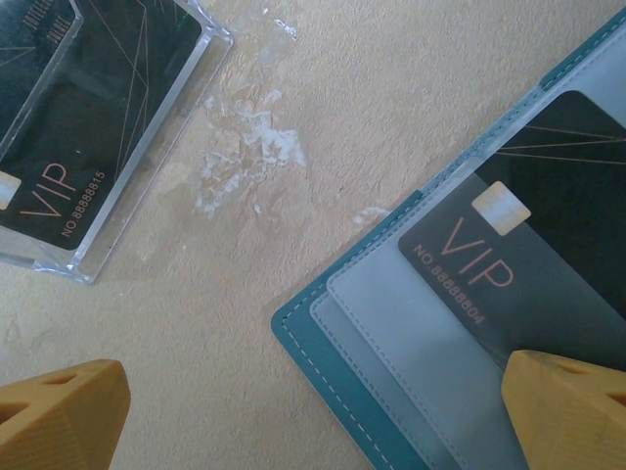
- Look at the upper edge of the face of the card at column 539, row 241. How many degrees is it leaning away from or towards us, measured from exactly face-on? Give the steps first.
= Normal (right, down, forward): [-0.24, -0.16, -0.96]
Result: 8 degrees away from us
